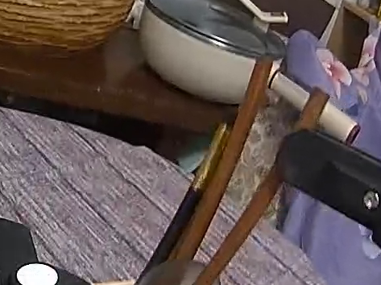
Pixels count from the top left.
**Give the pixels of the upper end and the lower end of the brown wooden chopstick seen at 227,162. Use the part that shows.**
267,59 and 178,262

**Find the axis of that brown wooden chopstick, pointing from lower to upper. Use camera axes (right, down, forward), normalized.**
(0.39, -0.92, -0.10)

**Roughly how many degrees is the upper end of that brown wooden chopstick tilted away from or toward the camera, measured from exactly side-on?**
6 degrees toward

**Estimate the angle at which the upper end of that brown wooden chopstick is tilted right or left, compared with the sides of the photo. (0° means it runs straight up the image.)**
24 degrees right

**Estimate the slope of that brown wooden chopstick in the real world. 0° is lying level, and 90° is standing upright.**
71 degrees

